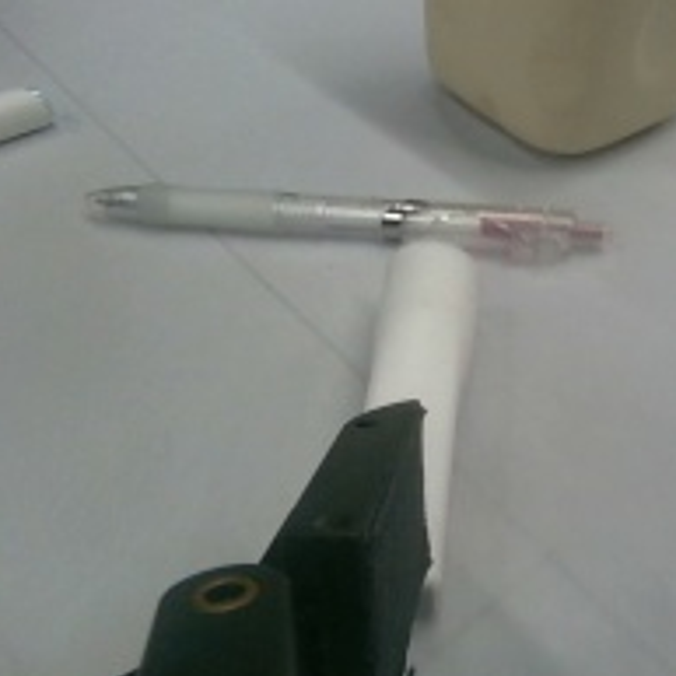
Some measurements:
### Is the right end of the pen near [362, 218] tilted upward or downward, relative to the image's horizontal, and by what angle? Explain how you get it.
Ends: right [604, 235]; left [89, 200]
Result: down by 4°

